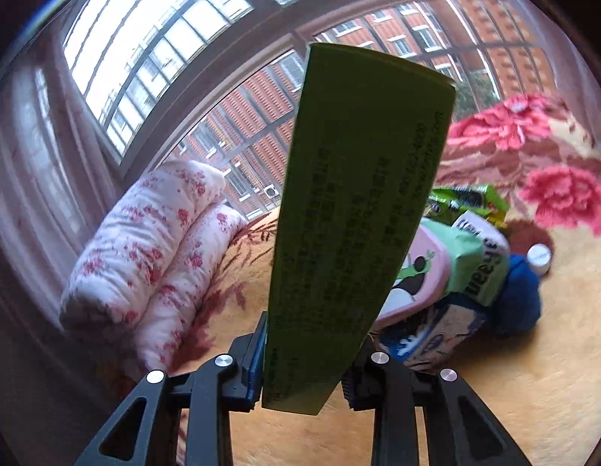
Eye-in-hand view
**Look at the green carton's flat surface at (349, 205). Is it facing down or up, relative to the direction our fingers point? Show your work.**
Normal (right, down, forward): (-0.06, 0.40, -0.91)
Fingers: (0.01, -0.14, 0.99)
Result: down

